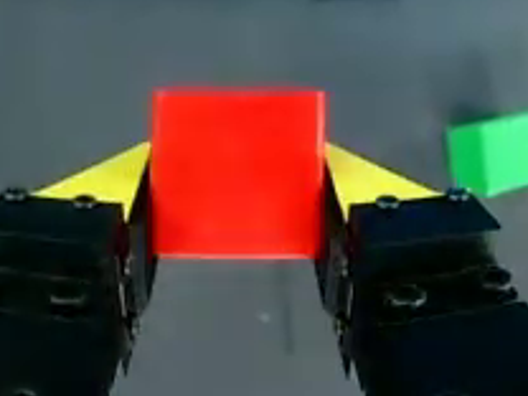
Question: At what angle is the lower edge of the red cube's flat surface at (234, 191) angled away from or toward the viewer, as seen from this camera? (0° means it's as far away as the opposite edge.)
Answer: away from the viewer by 15 deg

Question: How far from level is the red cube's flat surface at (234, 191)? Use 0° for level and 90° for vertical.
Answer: 11 deg

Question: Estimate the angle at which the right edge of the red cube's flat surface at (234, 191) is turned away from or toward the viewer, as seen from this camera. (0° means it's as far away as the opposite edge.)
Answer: away from the viewer by 2 deg

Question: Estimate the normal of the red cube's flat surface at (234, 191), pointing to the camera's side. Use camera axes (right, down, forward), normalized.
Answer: x=0.08, y=0.26, z=-0.96

